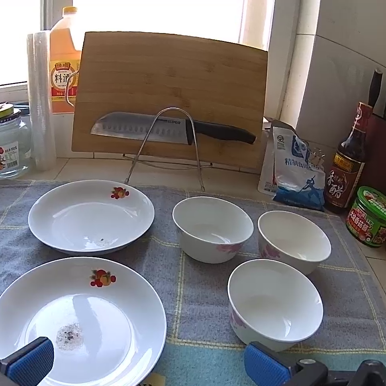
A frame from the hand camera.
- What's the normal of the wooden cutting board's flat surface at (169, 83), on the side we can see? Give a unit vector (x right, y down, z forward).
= (0.10, 0.11, -0.99)
